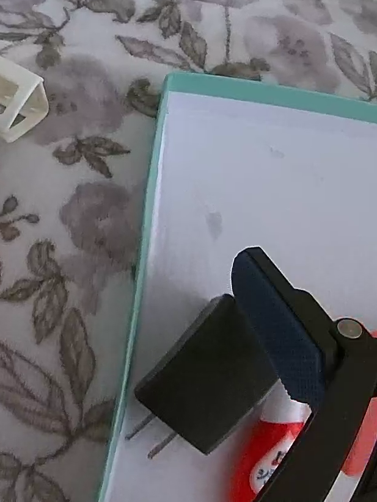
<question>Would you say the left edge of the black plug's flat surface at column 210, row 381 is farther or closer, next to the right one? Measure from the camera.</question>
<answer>closer</answer>
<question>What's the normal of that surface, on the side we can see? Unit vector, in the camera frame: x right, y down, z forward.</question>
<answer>[0.11, -0.20, -0.97]</answer>
